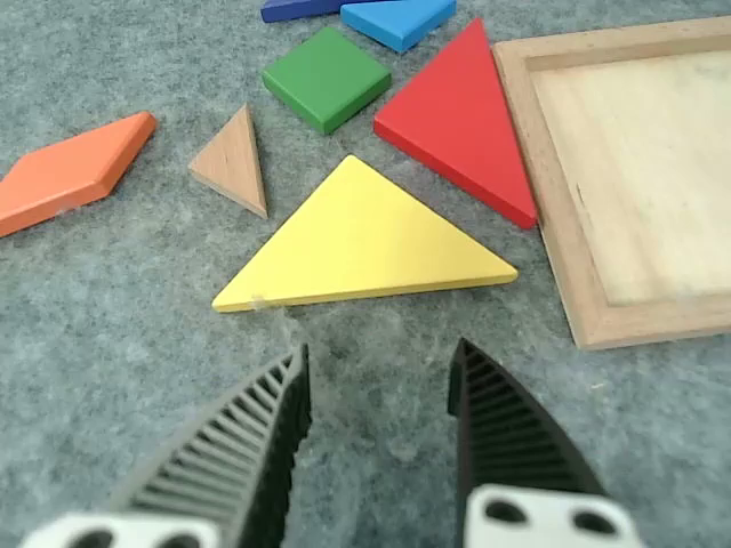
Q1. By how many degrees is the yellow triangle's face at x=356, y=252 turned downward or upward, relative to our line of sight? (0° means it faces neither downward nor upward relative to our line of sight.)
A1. 27° upward

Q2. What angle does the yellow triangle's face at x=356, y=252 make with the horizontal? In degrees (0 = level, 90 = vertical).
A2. 4°

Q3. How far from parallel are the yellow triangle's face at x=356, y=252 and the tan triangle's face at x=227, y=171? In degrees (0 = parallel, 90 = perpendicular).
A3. 5°

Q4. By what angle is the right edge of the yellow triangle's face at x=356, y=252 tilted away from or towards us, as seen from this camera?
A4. 4° towards us

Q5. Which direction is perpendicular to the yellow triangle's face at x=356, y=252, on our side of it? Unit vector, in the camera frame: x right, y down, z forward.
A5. (-0.05, -0.42, -0.91)

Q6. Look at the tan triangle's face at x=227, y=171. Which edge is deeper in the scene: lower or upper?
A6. the upper edge

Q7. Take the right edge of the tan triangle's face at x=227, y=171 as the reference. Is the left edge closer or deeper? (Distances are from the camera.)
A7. deeper

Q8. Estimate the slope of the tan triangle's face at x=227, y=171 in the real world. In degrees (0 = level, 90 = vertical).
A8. 3°

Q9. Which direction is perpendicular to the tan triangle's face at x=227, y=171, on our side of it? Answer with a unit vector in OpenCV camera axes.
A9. (-0.08, -0.34, -0.94)

